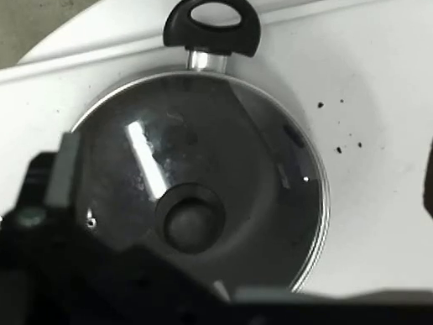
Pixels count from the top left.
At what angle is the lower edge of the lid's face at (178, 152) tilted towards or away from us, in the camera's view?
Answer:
9 degrees away.
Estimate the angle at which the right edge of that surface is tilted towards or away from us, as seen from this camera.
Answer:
6 degrees towards.
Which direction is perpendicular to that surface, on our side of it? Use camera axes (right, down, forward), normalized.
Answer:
(-0.04, 0.17, -0.98)
